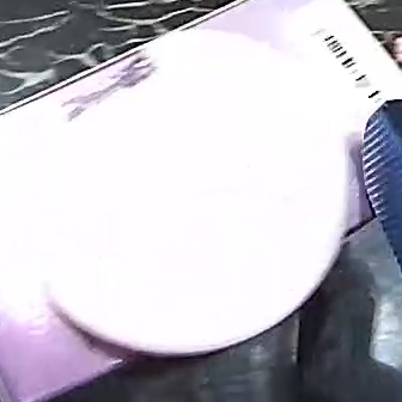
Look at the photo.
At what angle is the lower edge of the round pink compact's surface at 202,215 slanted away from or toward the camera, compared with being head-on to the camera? Toward the camera by 12°.
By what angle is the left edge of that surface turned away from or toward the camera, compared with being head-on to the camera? Toward the camera by 5°.
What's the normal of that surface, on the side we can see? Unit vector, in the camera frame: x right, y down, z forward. [0.09, -0.23, -0.97]
